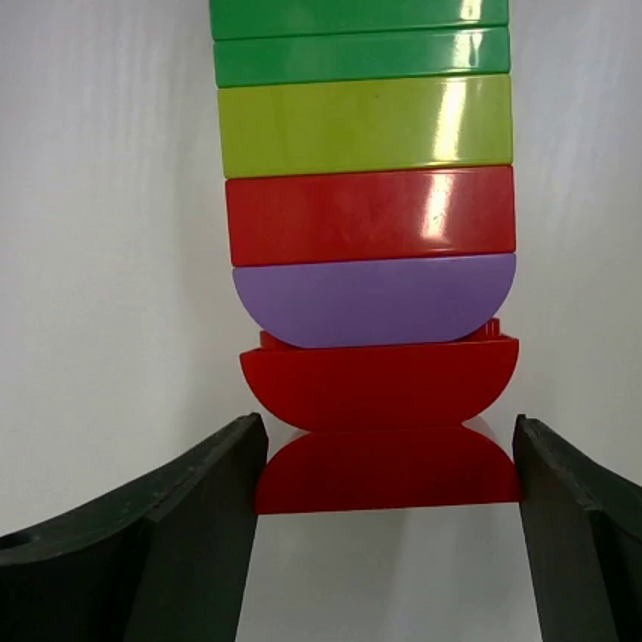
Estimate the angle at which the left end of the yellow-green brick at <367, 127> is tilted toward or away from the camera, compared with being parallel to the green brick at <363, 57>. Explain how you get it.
Ends: left <219, 136>; right <512, 118>
Axis, right to left (right, down, forward): x=-0.99, y=0.06, z=0.16
Other ends: left <215, 66>; right <509, 49>
Other axis, right to left: x=-0.99, y=0.06, z=0.16
Result: 0°
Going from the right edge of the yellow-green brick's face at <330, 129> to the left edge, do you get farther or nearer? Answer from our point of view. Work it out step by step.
Normal (right, down, forward): x=-0.17, y=0.09, z=-0.98
Result: farther
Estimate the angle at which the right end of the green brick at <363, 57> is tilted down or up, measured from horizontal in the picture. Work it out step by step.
Ends: right <509, 49>; left <215, 66>
Result: up by 3°
